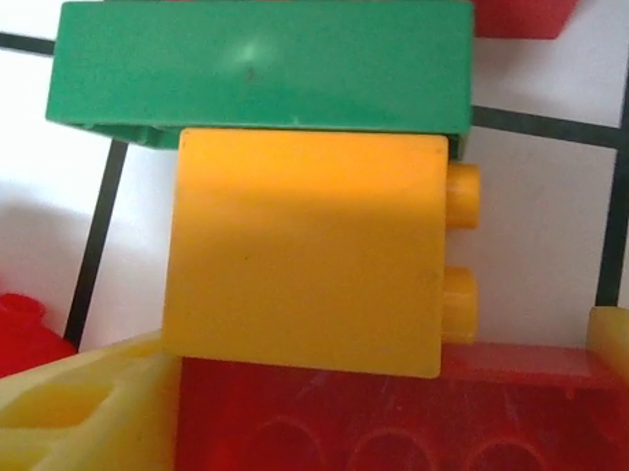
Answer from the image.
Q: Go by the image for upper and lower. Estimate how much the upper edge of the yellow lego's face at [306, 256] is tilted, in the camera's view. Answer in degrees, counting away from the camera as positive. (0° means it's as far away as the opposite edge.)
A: -4
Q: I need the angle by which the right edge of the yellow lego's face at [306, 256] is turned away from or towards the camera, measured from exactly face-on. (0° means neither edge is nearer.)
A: 14 degrees towards the camera.
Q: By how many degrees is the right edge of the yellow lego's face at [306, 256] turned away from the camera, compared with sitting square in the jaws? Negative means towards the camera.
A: -6
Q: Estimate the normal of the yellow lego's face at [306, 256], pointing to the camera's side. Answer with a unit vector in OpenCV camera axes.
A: (-0.23, 0.03, -0.97)
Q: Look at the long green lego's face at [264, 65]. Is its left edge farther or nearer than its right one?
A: Farther.
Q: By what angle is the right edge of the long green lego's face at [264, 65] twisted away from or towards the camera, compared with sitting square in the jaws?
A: 7 degrees towards the camera.
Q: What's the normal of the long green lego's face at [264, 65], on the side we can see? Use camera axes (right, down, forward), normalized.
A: (-0.25, 0.01, -0.97)
